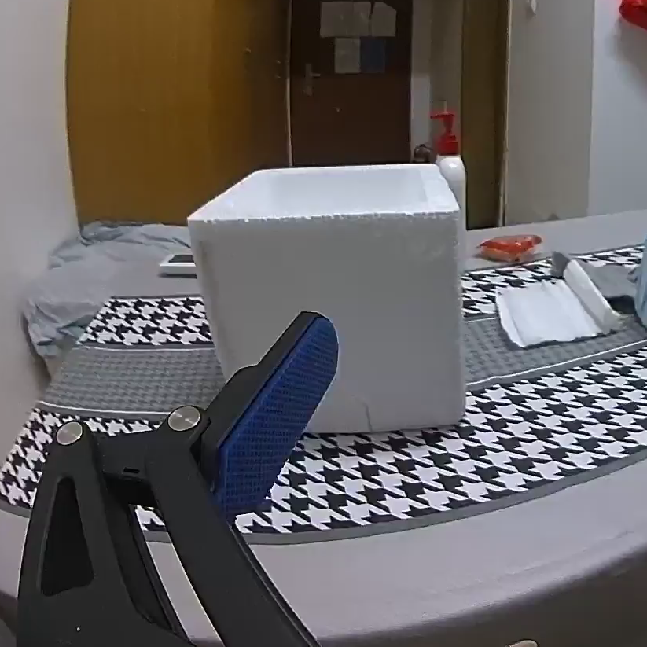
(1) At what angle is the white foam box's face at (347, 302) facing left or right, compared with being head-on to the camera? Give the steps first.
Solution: Normal (right, down, forward): (-0.12, 0.46, -0.88)
Result: 5 deg left
